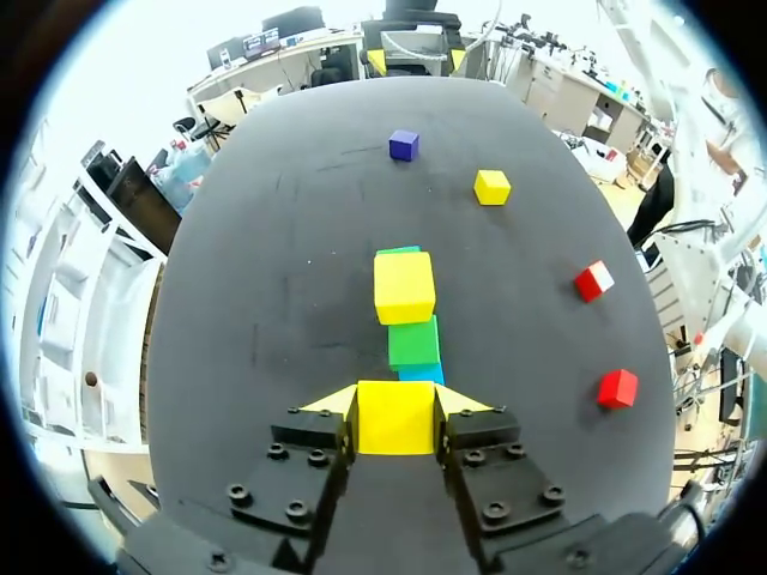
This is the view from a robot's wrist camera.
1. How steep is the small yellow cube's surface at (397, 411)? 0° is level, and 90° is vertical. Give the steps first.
Normal (right, down, forward): (-0.03, -0.41, -0.91)
Up: (-0.07, -0.43, -0.90)
Result: 3 degrees
